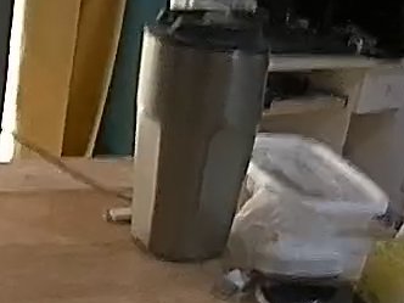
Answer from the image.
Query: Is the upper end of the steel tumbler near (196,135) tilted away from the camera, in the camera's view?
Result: no
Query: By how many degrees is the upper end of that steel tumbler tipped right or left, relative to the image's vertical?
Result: right by 7 degrees
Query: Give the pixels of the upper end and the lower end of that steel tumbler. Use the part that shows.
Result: (210,7) and (178,263)
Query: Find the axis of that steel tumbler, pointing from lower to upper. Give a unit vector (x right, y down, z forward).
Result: [0.13, -0.93, -0.35]
